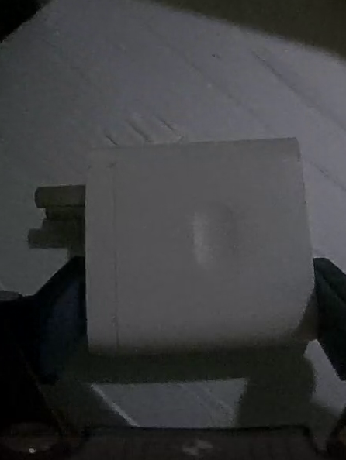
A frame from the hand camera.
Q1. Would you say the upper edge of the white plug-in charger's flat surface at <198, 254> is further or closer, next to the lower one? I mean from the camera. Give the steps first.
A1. Normal (right, down, forward): (-0.04, -0.26, -0.96)
Result: further

